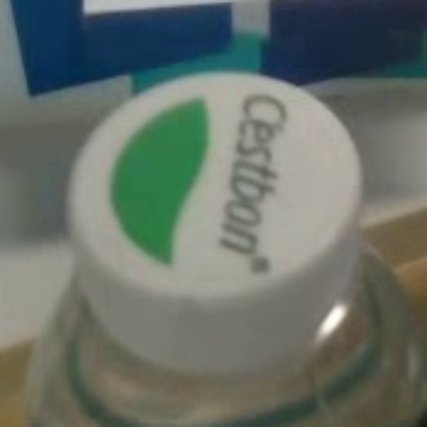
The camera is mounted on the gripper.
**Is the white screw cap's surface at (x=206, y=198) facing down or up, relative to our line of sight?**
up

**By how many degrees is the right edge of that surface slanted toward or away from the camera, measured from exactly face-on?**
0 degrees

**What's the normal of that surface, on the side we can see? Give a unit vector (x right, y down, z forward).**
[0.00, -0.51, -0.86]

